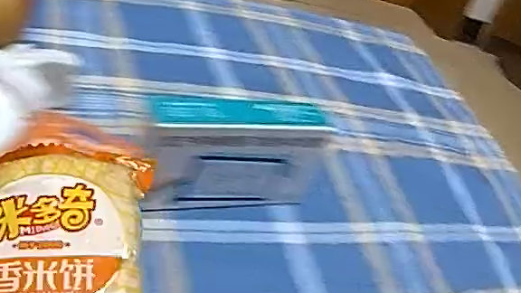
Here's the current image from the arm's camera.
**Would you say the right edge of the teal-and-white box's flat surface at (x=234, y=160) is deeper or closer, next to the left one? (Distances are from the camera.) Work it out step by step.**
Normal (right, down, forward): (0.39, 0.65, -0.65)
Result: Deeper

